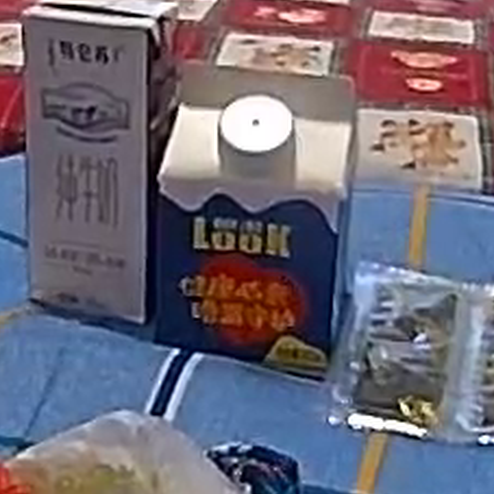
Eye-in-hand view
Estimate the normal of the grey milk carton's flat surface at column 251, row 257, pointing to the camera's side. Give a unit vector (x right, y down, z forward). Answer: (-0.14, 0.37, -0.92)
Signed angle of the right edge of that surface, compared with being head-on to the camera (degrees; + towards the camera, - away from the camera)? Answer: 9
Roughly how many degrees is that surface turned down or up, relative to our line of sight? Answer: Down by 23°.
